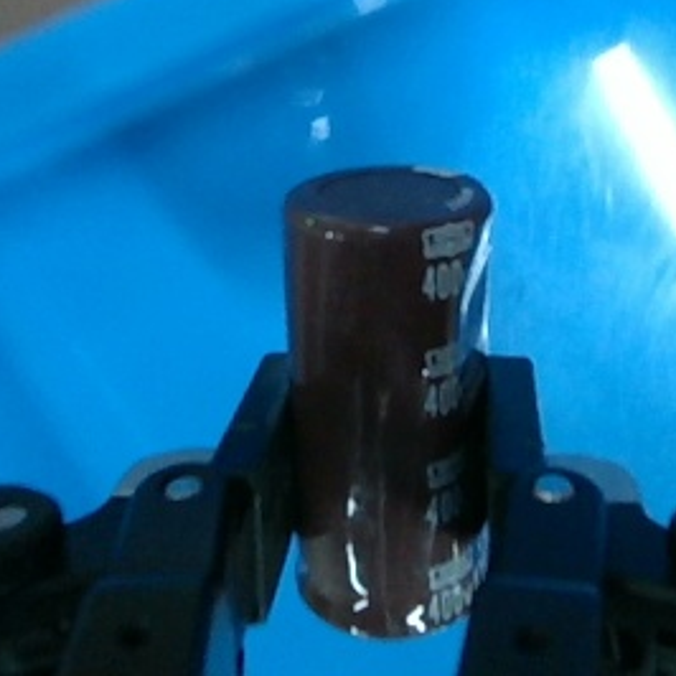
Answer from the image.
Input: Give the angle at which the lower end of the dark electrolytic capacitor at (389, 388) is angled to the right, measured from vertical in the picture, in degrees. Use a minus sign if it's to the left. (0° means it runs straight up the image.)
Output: 1
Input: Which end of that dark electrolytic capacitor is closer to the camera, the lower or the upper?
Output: upper
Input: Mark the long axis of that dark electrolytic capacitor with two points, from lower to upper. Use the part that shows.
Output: (394, 636) and (385, 168)
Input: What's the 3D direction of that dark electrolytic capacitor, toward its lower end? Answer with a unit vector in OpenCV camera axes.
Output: x=0.04, y=0.90, z=0.43
